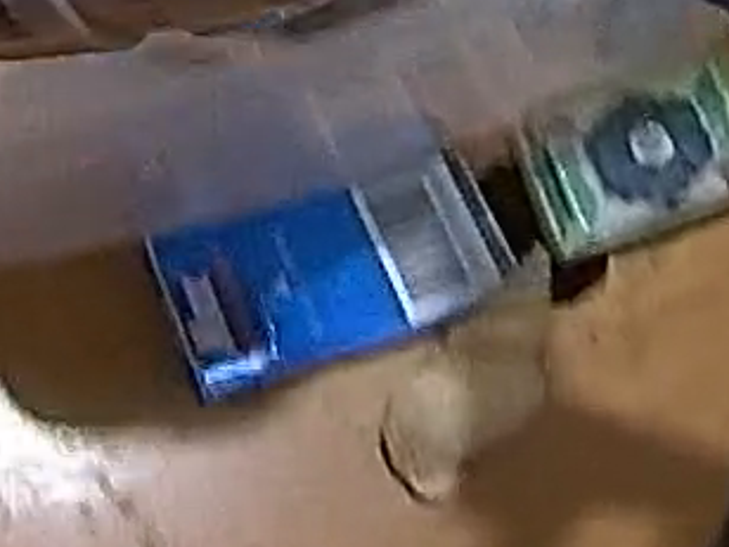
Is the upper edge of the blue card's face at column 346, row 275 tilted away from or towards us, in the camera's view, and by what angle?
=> 14 degrees away from us
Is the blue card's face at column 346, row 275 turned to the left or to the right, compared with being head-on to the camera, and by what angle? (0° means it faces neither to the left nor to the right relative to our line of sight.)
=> 7 degrees to the right
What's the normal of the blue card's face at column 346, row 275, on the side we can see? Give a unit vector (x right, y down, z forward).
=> [0.12, -0.23, -0.96]
